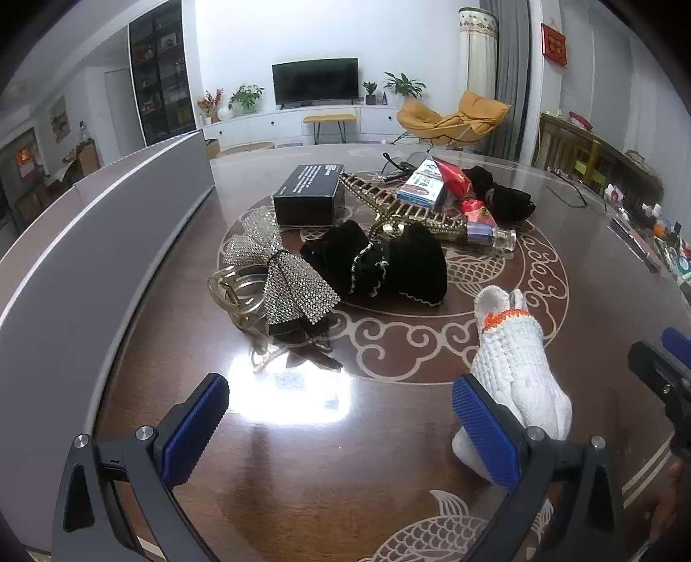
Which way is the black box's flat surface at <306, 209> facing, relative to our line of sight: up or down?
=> down
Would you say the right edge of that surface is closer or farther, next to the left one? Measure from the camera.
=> closer
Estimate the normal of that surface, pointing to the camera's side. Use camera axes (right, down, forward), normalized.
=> x=-0.09, y=0.65, z=-0.76
